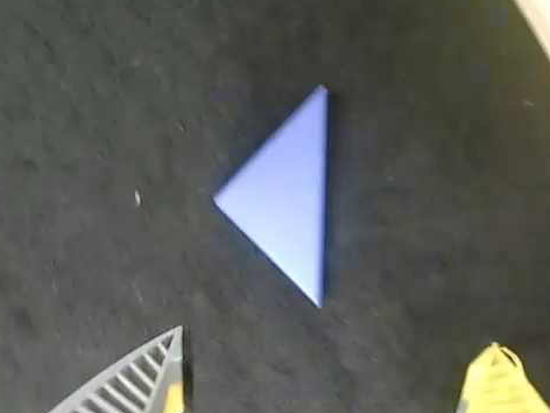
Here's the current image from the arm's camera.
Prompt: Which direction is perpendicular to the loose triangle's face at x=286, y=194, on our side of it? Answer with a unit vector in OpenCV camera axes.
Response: [-0.06, 0.15, -0.99]

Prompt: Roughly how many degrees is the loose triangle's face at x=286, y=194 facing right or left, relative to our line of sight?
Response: 3° left.

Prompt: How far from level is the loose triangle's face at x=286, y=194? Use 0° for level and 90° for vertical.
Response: 1°.

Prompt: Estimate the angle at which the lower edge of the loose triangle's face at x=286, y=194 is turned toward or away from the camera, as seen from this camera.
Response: 7° away.

